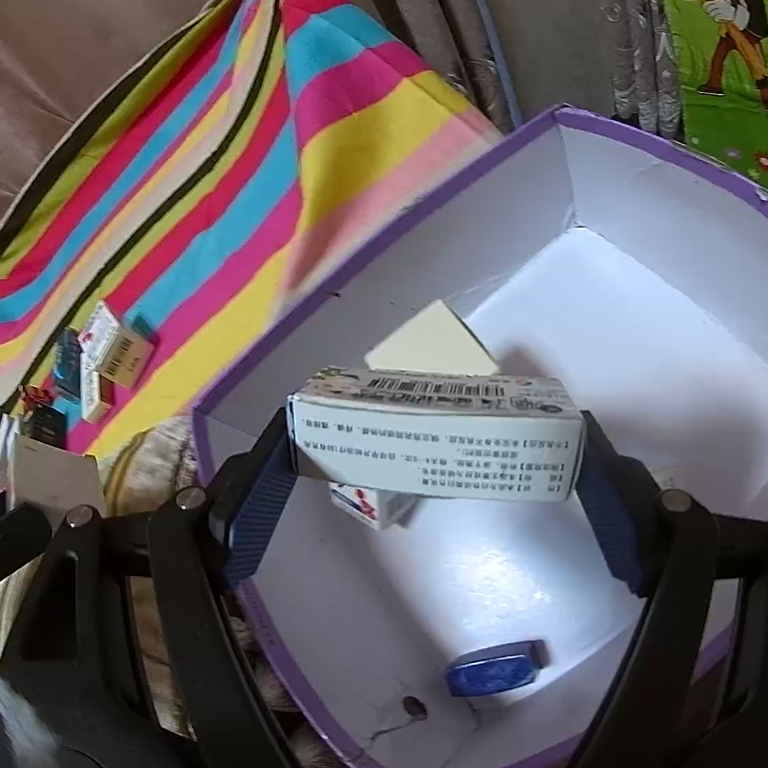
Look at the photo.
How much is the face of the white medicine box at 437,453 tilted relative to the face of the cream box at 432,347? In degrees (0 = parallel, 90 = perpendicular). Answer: 39 degrees
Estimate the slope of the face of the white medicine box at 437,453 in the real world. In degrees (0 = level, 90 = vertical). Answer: 40 degrees
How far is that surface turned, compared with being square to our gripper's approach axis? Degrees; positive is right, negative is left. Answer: -6
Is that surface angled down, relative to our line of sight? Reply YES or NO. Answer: YES
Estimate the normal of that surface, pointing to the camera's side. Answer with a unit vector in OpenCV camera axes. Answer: [-0.21, 0.30, -0.93]
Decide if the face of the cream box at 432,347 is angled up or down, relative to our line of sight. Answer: up
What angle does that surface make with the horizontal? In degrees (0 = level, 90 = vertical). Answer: 2 degrees
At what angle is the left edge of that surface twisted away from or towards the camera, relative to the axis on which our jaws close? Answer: 20 degrees away
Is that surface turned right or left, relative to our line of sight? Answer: left
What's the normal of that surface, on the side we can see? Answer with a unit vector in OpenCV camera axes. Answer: [-0.44, -0.32, -0.84]
